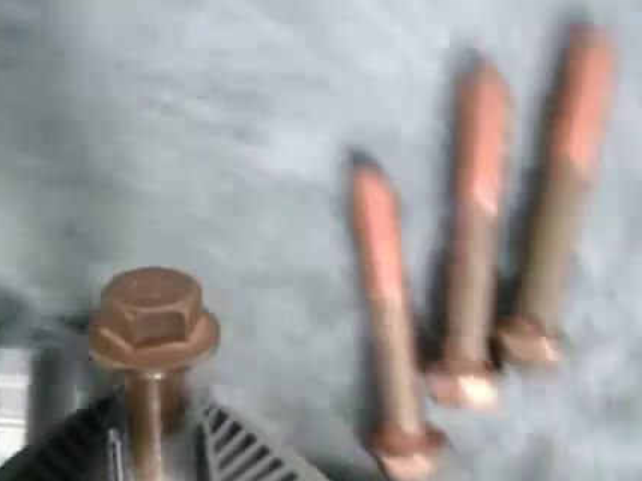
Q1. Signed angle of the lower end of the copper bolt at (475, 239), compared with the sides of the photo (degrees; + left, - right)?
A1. 5

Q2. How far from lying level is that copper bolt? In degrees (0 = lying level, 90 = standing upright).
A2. 5°

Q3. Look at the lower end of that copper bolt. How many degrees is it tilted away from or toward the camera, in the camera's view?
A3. 6° away from the camera

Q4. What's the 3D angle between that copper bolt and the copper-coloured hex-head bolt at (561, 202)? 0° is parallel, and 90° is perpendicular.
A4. 7°

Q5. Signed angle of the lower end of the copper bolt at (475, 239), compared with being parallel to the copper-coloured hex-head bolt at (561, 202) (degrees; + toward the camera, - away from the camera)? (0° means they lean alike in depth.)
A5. -3

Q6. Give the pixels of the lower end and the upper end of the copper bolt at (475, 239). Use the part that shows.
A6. (462, 407) and (489, 61)

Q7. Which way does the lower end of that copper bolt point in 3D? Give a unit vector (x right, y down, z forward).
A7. x=-0.02, y=0.99, z=0.11

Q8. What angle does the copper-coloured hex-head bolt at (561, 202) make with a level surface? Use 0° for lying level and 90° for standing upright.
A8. 5°

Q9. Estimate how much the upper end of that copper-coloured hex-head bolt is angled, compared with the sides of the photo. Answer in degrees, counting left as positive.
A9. -12

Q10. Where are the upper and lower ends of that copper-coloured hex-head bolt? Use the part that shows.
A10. (599, 24) and (525, 364)

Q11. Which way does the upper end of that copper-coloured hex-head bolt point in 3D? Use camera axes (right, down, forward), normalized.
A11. x=0.13, y=-0.99, z=-0.08

